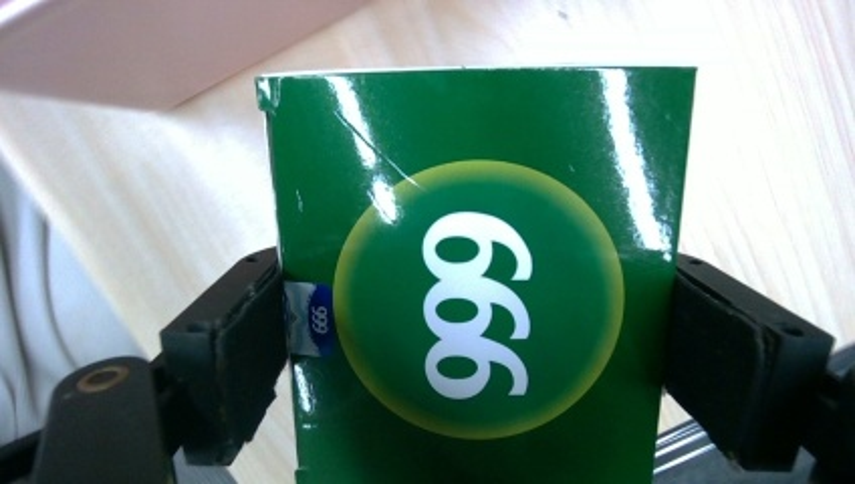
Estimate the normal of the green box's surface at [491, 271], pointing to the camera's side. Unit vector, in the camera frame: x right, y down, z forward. [-0.05, 0.19, -0.98]
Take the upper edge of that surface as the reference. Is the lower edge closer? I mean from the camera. nope
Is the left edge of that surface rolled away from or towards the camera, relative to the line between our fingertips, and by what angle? away by 3°
